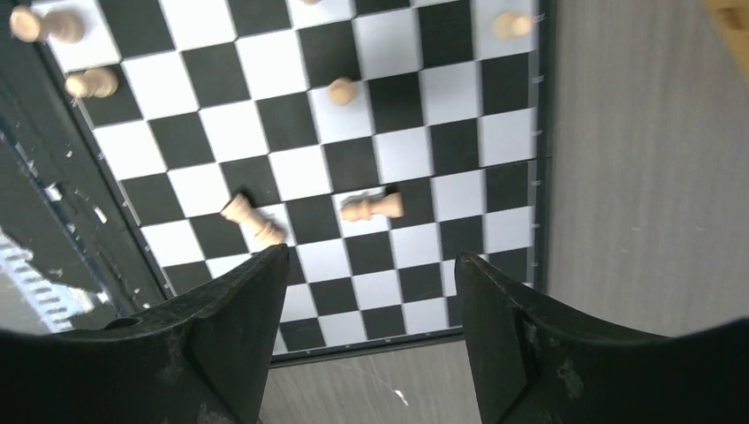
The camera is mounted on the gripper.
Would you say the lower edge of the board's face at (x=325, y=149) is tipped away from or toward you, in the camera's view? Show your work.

Normal (right, down, forward): [0.04, 0.44, -0.90]
Result: away from me

